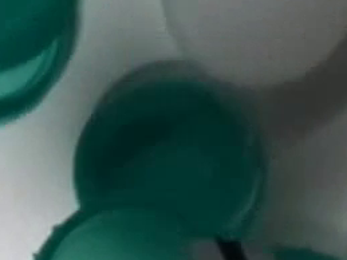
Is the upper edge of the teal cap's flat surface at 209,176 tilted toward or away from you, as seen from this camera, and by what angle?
Toward me by 14 degrees
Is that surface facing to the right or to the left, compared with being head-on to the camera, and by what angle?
To the left by 4 degrees
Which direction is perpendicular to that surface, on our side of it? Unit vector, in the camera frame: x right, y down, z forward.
(-0.10, 0.20, -0.98)
